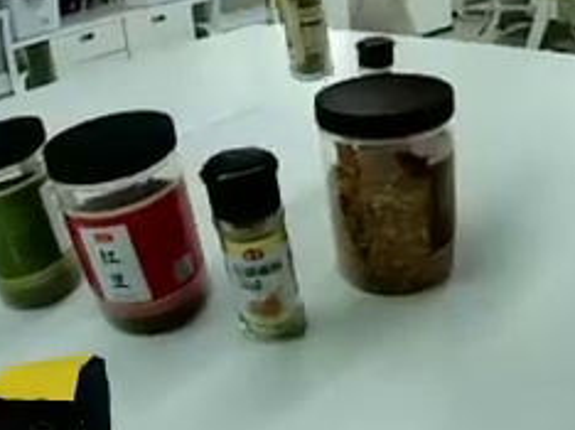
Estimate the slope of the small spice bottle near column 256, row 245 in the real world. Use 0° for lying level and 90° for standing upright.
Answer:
87 degrees.
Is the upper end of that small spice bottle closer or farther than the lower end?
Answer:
Closer.
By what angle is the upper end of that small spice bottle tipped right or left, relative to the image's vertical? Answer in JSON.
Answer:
{"direction": "left", "degrees": 14}
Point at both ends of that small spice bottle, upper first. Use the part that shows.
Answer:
column 234, row 148 and column 282, row 340
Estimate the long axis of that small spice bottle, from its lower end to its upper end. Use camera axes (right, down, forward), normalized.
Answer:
x=-0.17, y=-0.87, z=-0.45
